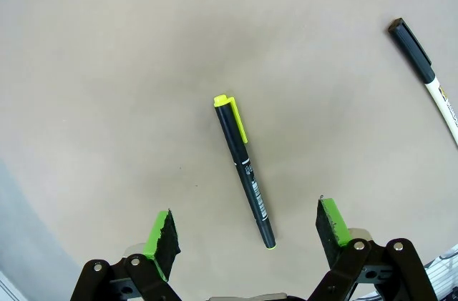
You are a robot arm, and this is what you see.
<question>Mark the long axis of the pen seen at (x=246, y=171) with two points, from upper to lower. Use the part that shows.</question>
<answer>(x=220, y=94) and (x=270, y=249)</answer>
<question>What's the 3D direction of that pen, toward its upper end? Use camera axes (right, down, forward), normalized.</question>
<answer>(-0.30, -0.89, -0.34)</answer>
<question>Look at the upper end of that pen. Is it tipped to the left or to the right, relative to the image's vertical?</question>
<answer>Left.</answer>
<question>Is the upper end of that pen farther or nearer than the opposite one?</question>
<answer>Nearer.</answer>
